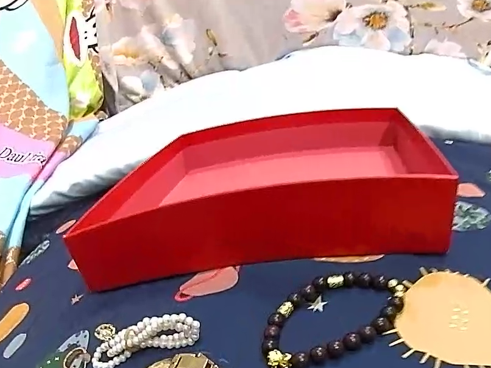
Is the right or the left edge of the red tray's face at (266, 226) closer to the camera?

Right

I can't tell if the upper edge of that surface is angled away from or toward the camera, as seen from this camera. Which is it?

Toward

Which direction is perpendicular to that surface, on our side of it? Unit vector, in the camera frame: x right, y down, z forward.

(-0.18, 0.39, -0.90)

